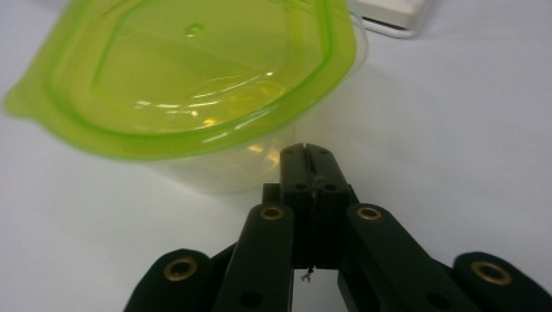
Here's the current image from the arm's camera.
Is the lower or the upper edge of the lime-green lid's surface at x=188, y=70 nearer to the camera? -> Lower
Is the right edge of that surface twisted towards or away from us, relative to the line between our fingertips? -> Towards
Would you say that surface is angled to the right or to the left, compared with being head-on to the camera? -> Left
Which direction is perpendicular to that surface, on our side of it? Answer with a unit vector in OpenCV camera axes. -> (-0.14, -0.48, -0.87)
